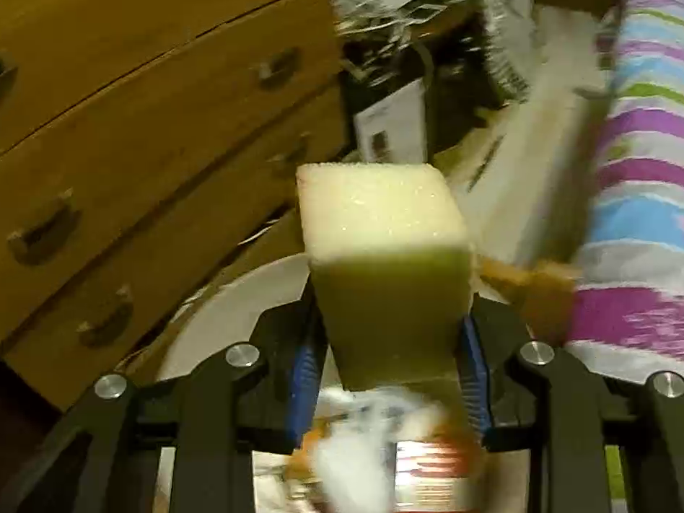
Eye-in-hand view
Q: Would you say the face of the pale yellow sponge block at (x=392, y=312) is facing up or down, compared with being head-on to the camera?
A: down
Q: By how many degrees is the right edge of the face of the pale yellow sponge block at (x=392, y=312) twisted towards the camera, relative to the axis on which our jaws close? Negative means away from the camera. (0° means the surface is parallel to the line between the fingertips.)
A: -9
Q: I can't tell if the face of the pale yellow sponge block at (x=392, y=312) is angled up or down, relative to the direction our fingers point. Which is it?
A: down
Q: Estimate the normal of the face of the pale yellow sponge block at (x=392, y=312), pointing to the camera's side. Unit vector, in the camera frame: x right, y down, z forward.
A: (0.08, 0.64, -0.77)
